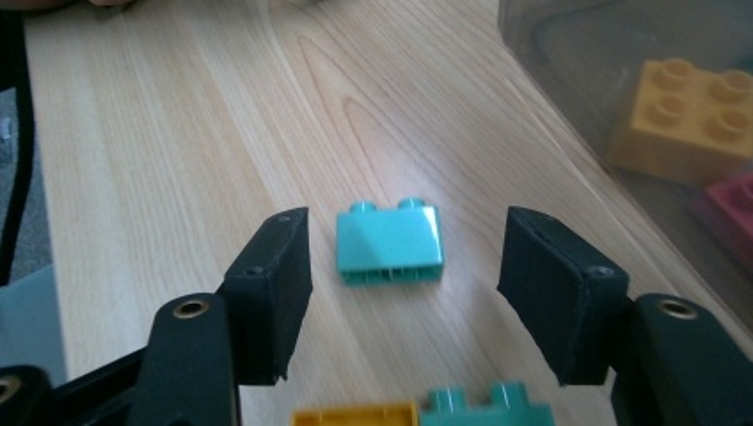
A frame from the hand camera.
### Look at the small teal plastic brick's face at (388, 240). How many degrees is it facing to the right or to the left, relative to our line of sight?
to the left by 5 deg

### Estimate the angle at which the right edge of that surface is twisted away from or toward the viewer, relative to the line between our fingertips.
toward the viewer by 6 deg

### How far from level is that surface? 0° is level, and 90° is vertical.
1 deg

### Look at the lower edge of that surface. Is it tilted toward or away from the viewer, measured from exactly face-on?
toward the viewer

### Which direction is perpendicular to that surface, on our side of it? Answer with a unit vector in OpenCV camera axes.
(-0.10, -0.47, -0.88)

